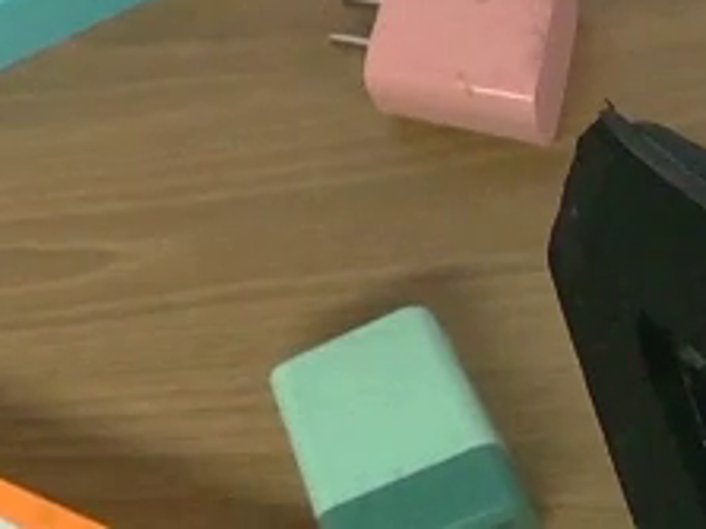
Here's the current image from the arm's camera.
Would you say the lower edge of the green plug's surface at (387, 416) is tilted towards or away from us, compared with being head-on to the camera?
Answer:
Towards
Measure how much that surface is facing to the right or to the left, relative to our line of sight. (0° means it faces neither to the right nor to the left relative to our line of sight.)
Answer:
Left by 16°
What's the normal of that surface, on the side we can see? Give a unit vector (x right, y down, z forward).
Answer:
(-0.28, -0.39, -0.88)
